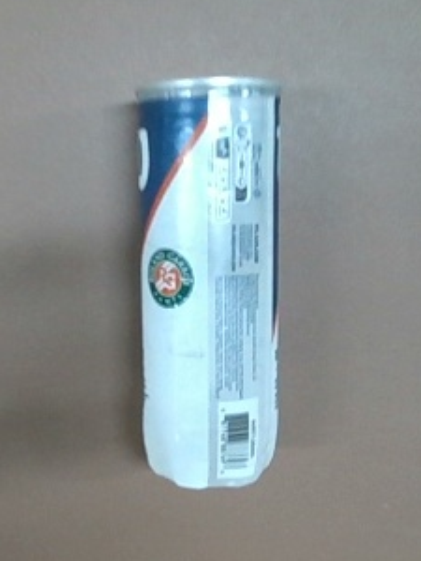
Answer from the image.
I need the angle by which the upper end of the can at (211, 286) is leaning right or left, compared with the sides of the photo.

1 deg right

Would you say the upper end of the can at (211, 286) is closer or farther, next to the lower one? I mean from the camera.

closer

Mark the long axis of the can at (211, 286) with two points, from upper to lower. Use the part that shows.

(214, 78) and (208, 487)

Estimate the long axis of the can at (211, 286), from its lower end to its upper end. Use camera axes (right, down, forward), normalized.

x=0.01, y=-0.99, z=-0.16

